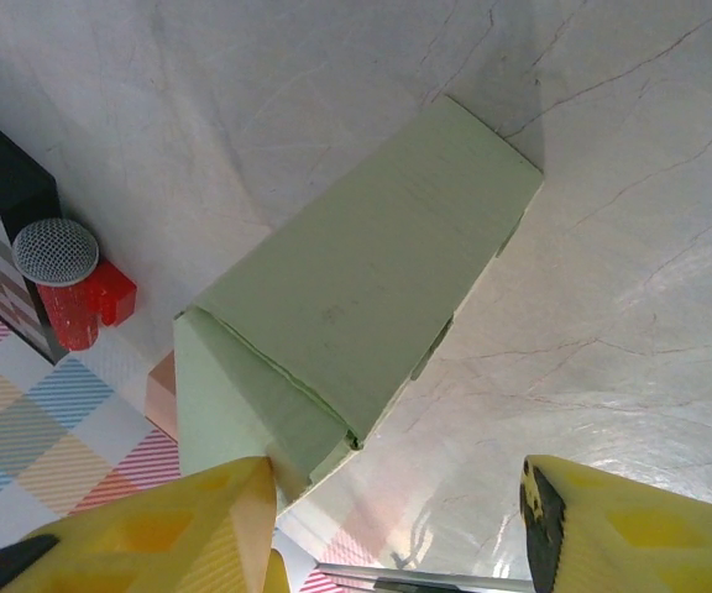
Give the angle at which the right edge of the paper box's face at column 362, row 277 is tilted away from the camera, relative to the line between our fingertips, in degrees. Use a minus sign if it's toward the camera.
18
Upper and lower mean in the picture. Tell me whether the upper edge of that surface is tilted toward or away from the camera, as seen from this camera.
Away from the camera.
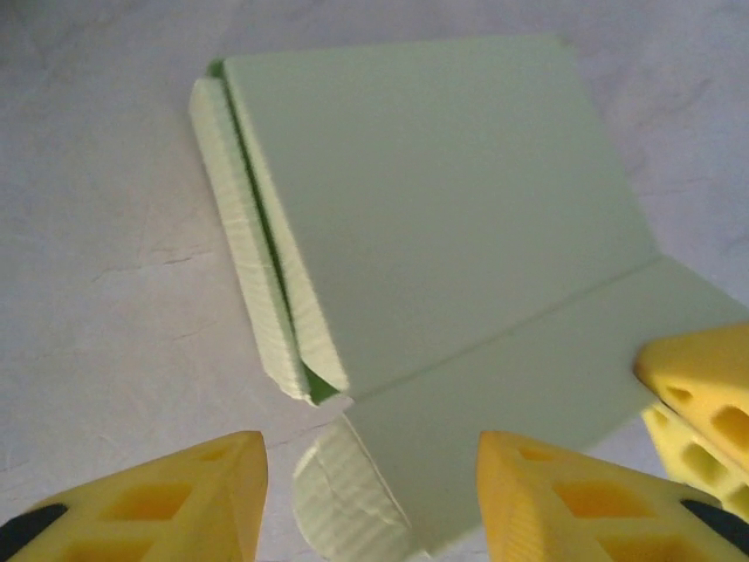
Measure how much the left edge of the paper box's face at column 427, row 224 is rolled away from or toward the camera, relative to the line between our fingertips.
Toward the camera by 23°.
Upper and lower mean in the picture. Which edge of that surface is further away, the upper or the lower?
The upper edge.
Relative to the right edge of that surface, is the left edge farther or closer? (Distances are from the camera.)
Closer.
